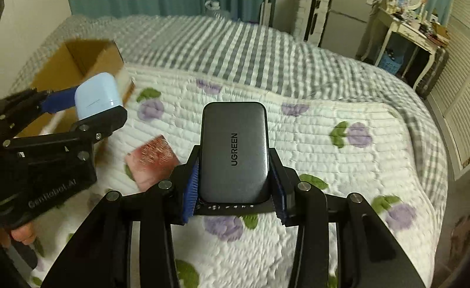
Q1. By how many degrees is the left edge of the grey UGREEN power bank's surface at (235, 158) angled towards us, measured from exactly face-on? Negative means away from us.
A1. -4

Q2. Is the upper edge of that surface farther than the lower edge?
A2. Yes.

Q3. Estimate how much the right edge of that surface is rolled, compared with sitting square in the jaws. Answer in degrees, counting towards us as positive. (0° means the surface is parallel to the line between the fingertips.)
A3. 5

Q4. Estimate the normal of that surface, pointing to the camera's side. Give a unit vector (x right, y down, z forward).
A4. [-0.07, -0.35, -0.93]

